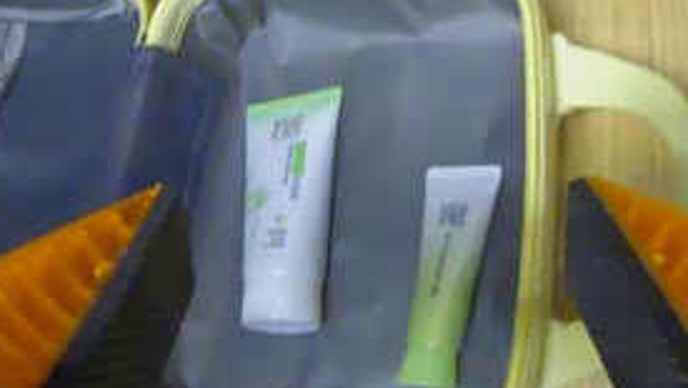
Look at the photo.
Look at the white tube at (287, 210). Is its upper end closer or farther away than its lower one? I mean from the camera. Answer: Farther away.
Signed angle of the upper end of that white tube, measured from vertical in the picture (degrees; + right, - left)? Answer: 3
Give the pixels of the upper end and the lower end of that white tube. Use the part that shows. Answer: (294, 85) and (282, 333)
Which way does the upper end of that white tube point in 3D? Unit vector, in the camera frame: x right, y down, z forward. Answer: [0.01, -0.93, 0.36]
